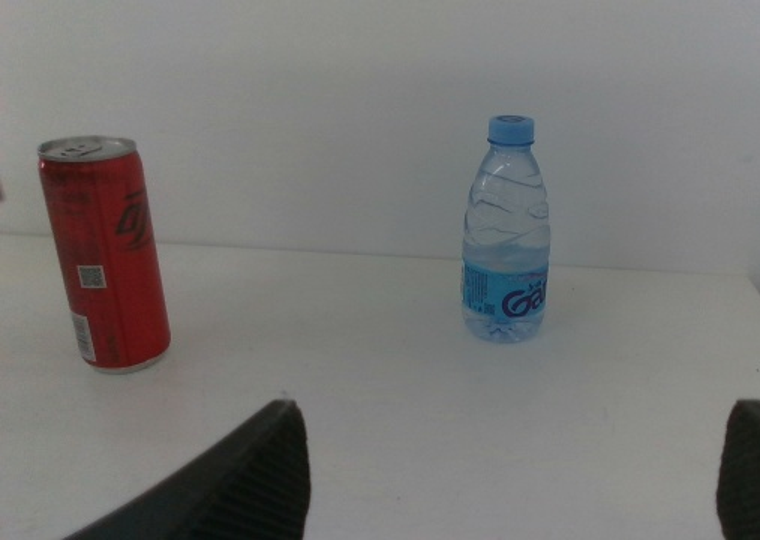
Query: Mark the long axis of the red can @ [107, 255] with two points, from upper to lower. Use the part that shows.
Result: [86, 136] and [127, 371]
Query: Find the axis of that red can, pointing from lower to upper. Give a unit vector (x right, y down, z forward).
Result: x=-0.01, y=-0.92, z=-0.39
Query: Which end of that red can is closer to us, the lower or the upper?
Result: upper
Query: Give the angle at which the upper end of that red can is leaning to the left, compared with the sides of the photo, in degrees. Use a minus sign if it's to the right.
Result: 10
